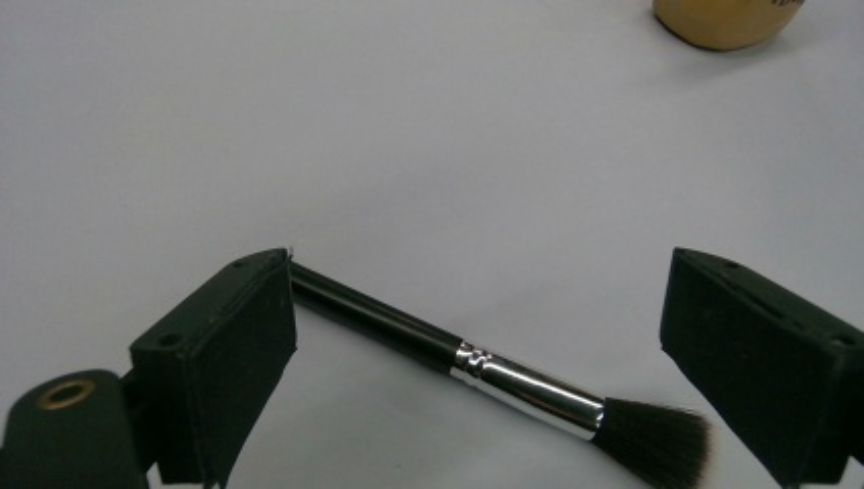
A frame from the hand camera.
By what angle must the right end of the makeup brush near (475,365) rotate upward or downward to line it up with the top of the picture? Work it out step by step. Ends: right (703,471); left (285,276)
Result: turn it up by 25 deg
